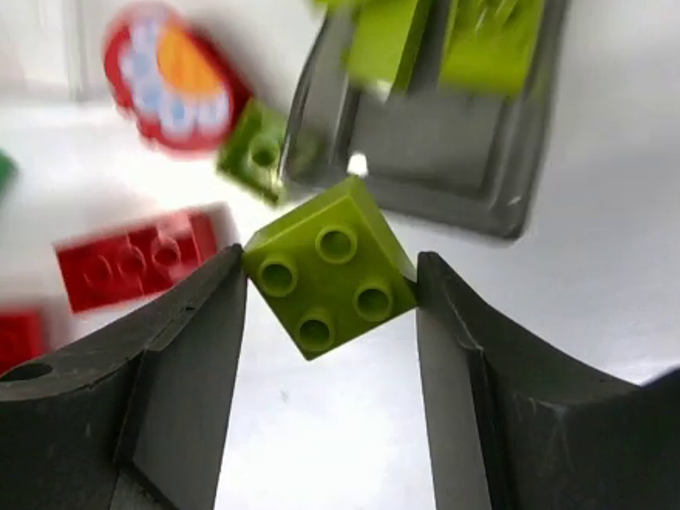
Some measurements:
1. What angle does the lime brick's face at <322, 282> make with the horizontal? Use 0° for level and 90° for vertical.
10°
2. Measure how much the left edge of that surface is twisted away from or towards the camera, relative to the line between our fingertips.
5° away
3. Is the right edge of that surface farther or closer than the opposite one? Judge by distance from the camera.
Closer
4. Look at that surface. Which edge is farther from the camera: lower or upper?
Lower
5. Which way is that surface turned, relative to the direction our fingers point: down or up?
Up
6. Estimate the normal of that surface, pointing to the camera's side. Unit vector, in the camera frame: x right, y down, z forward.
(-0.11, 0.33, -0.94)
